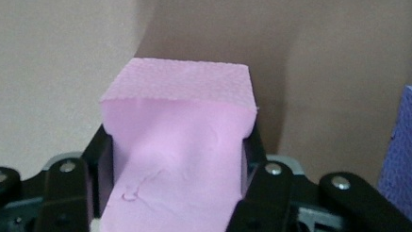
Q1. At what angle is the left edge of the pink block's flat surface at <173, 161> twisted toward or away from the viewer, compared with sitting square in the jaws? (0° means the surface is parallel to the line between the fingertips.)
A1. 0 deg

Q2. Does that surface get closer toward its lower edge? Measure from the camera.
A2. nope

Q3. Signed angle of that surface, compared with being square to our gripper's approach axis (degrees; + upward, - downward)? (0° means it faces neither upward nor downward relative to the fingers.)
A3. -3

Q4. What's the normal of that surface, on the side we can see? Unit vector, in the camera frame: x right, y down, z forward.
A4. [0.00, 0.41, -0.91]

